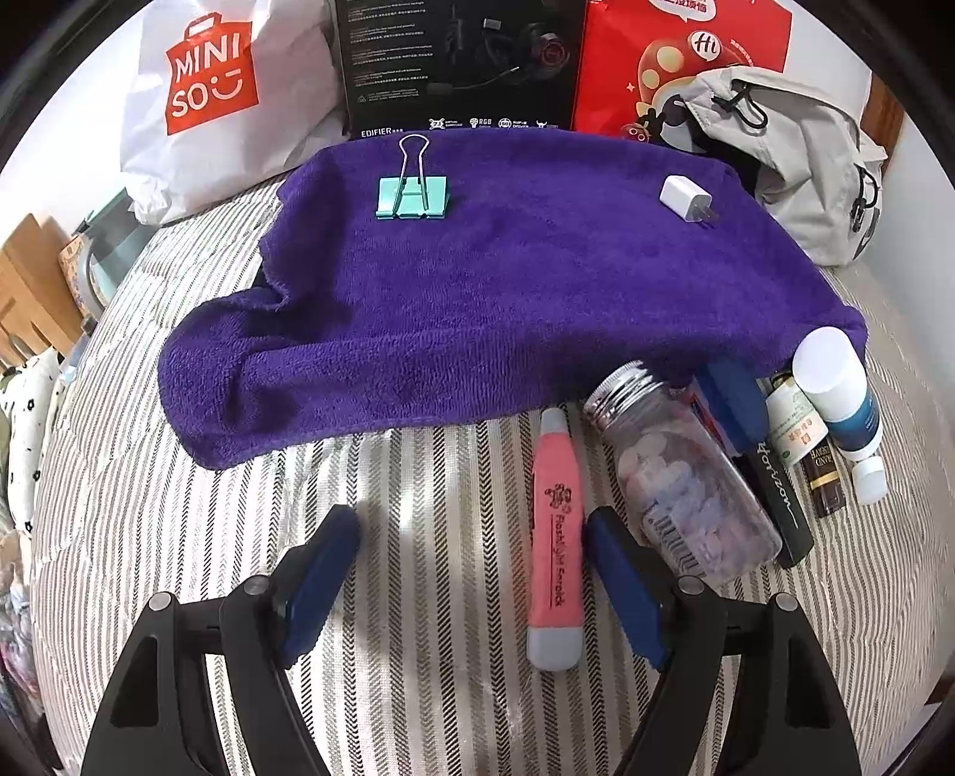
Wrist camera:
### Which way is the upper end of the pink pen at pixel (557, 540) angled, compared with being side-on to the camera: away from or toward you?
away from me

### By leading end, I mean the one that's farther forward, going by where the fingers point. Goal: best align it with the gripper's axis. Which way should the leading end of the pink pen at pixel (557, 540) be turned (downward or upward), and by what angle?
turn it downward by 46 deg

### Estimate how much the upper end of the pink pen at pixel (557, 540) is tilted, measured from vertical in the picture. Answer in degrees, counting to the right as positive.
-1

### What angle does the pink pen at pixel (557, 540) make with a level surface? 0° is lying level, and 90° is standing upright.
1 deg

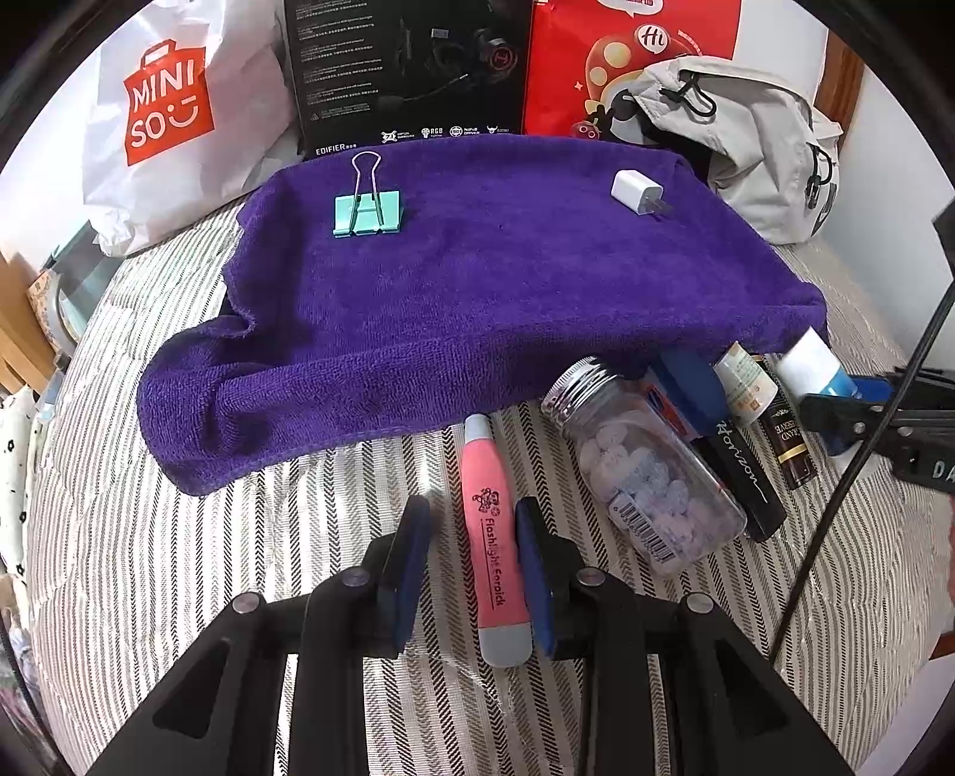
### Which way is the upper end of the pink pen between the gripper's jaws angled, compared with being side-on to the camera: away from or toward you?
away from me

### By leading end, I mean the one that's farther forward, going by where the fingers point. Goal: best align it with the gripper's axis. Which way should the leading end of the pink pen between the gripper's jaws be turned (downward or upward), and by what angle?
turn it downward by 45 deg

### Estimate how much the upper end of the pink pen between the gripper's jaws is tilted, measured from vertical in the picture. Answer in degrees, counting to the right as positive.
-7

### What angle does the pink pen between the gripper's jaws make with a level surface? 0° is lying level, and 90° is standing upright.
1 deg

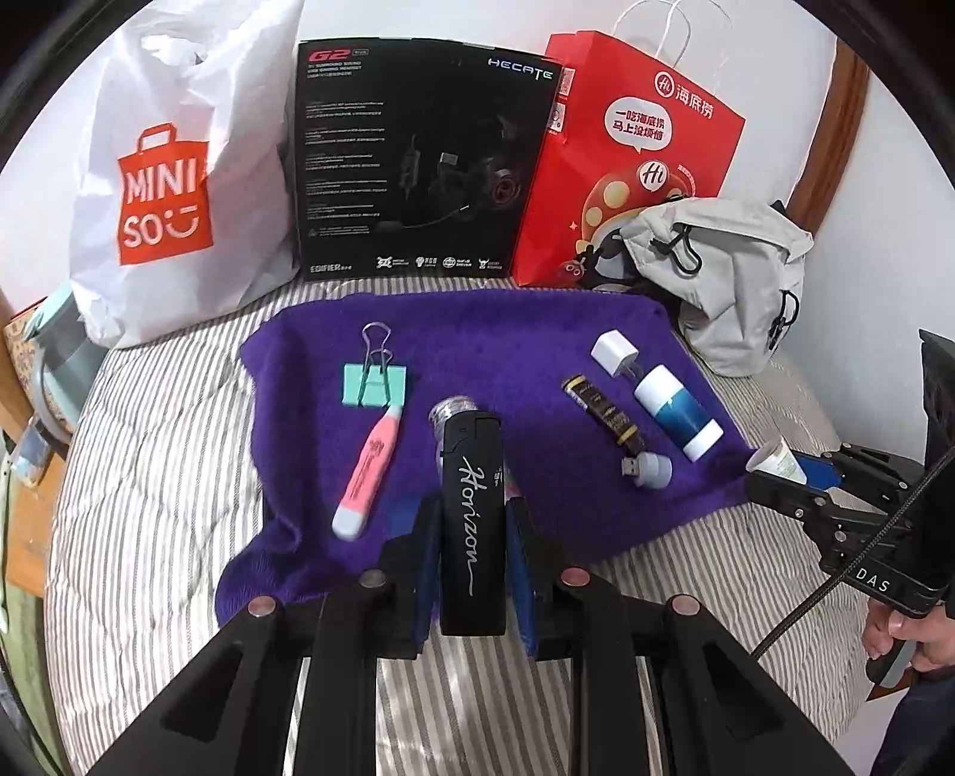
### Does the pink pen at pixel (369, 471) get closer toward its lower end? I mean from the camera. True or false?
true

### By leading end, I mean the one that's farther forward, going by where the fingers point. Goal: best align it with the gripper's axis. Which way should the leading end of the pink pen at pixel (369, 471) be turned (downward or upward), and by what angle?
turn it downward by 36 deg

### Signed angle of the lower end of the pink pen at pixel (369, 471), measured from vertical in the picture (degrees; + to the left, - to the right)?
22

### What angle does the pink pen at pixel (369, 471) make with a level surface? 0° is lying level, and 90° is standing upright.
0 deg

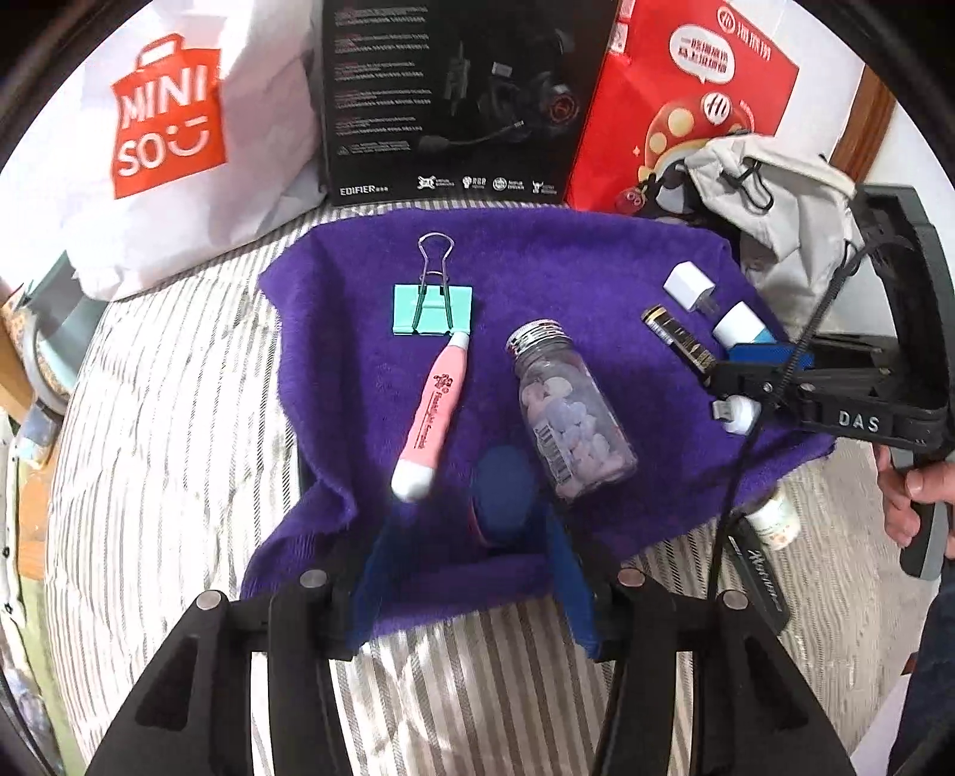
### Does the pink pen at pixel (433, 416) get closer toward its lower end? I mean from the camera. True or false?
true

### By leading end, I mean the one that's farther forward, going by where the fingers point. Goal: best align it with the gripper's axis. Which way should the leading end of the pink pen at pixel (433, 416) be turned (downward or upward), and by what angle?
turn it downward by 44 deg

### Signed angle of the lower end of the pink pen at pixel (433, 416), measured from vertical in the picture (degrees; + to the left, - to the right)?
19

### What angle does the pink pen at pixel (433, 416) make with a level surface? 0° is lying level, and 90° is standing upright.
1 deg

